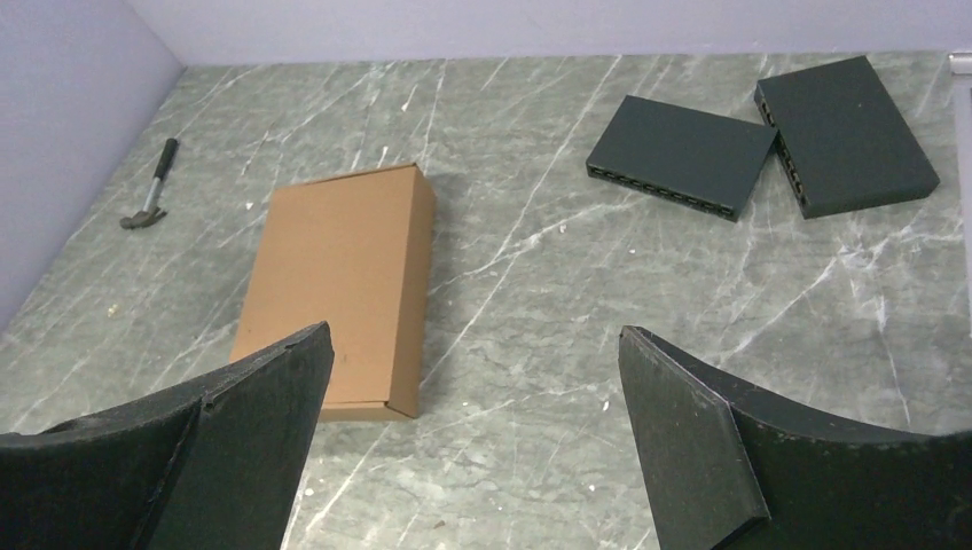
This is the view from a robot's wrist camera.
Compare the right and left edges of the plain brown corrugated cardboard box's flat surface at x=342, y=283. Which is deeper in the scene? Left.
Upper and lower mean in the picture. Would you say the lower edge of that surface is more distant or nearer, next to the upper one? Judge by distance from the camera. Nearer.
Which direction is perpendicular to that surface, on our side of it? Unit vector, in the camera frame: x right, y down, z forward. [-0.29, -0.43, -0.85]
